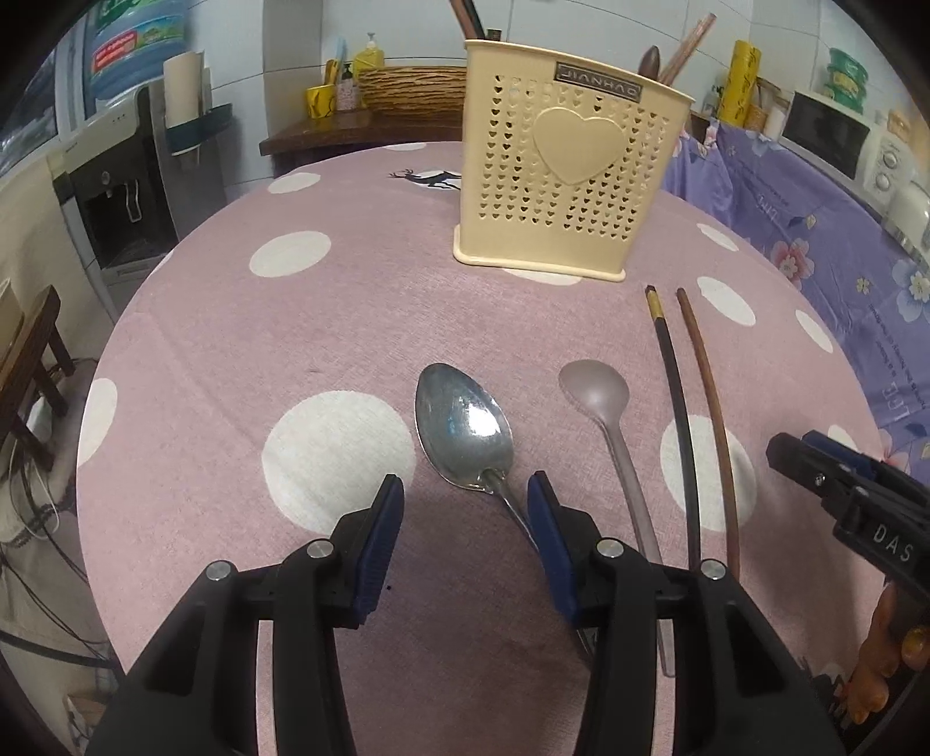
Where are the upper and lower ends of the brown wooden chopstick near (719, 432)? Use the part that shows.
(678, 288) and (732, 580)
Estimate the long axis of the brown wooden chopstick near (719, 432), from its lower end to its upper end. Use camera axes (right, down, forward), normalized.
(0.22, -0.76, 0.62)
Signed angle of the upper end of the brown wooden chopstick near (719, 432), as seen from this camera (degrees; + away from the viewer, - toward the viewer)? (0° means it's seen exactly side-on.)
36
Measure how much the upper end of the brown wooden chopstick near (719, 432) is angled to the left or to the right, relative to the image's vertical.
10 deg to the left
